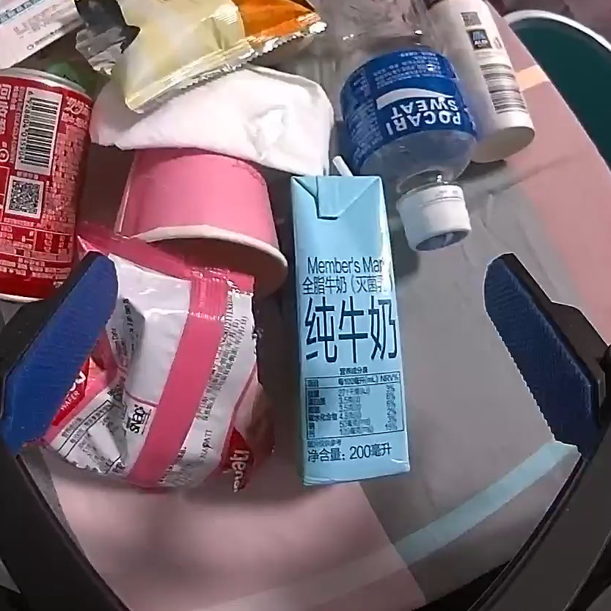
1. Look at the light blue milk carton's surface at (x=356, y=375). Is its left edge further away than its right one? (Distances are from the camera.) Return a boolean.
False
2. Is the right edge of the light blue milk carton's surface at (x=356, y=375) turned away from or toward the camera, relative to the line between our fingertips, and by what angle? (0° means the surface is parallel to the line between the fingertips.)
6 degrees away from the camera
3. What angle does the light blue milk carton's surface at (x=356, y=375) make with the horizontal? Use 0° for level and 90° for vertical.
1 degree
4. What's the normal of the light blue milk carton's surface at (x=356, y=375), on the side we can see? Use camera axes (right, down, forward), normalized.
x=0.13, y=-0.18, z=-0.97
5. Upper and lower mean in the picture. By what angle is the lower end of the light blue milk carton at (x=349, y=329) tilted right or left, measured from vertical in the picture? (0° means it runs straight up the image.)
4 degrees right
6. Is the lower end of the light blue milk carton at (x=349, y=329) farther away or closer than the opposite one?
Closer
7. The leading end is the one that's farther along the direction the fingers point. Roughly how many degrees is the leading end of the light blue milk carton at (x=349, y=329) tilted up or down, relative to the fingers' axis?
42 degrees up
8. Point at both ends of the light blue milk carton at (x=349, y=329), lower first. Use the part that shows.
(x=359, y=482) and (x=335, y=173)
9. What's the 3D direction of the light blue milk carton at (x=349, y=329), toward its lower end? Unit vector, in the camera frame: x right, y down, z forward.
x=0.05, y=0.98, z=-0.20
